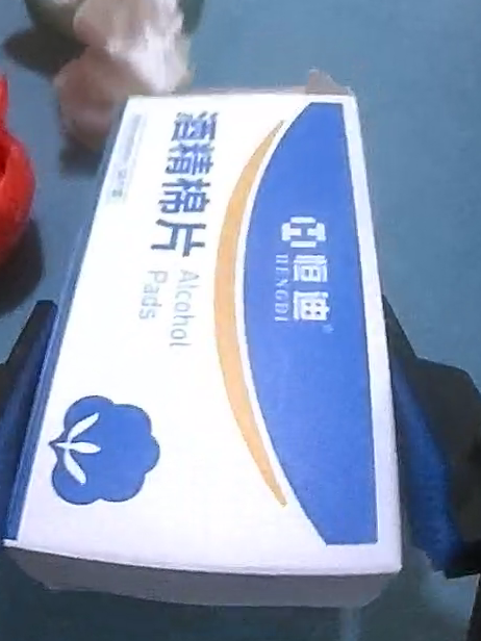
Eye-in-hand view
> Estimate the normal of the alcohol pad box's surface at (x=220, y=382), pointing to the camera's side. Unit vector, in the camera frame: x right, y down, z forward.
[-0.06, -0.57, -0.82]
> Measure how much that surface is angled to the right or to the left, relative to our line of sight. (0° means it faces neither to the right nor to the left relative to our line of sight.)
Left by 5 deg.
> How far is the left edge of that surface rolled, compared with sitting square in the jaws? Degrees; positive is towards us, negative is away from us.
-5
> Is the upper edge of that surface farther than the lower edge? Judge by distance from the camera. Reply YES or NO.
YES
